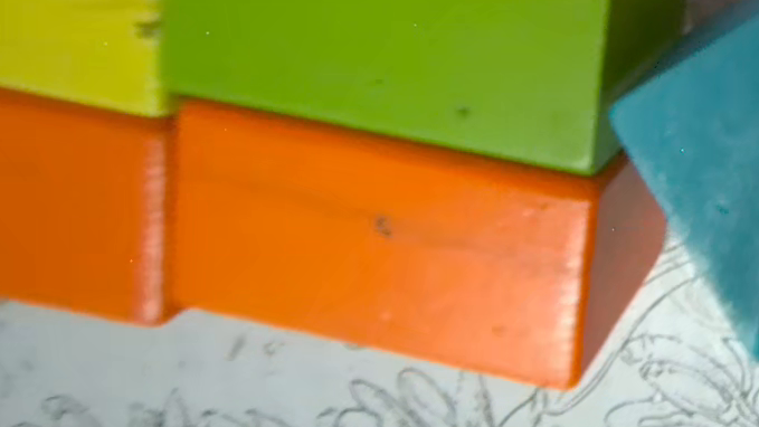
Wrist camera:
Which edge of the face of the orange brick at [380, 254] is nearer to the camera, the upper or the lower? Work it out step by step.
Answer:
Normal (right, down, forward): (-0.59, 0.44, -0.68)
Result: The upper edge.
